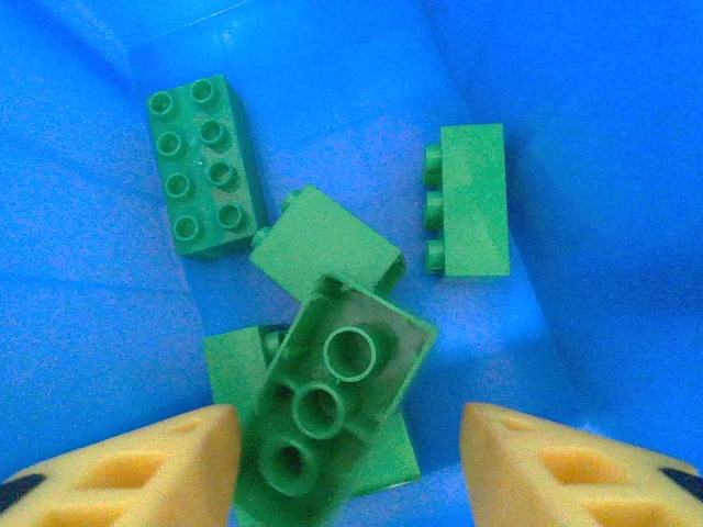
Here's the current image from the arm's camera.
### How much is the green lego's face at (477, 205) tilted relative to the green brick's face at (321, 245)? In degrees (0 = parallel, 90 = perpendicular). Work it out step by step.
Normal (right, down, forward): (-0.11, -0.11, -0.99)
Other normal: (-0.14, -0.13, -0.98)
Result: 2°.

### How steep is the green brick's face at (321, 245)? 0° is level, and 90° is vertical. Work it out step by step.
Normal (right, down, forward): (-0.14, -0.13, -0.98)
Up: (-0.10, -0.11, -0.99)
Result: 3°.

